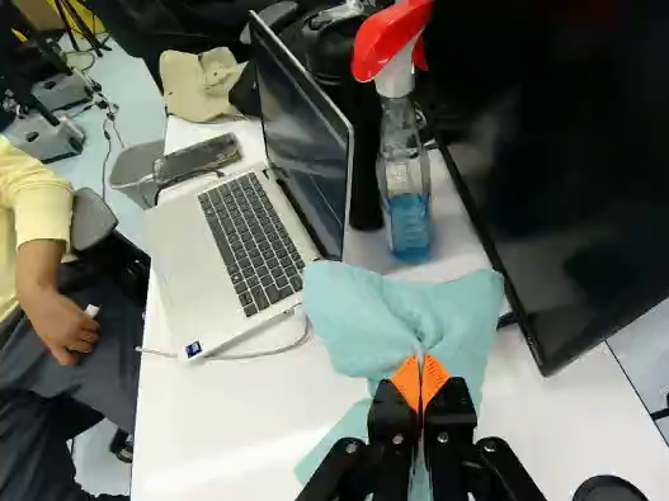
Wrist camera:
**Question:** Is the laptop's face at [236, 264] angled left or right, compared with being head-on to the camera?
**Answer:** Left

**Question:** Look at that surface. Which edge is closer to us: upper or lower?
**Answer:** The lower edge

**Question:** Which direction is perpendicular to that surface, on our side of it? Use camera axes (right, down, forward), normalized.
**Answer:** [-0.27, -0.60, -0.75]

